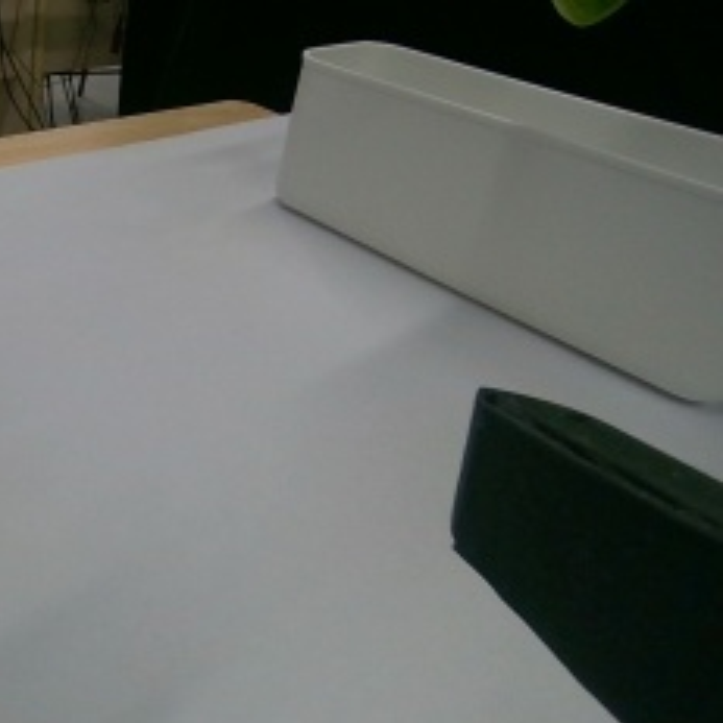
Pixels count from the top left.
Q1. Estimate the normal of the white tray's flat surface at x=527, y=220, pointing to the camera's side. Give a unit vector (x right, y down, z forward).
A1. x=-0.51, y=0.35, z=-0.78

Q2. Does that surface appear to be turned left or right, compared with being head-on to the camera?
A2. Left

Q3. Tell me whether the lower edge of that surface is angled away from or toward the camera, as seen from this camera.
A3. Away

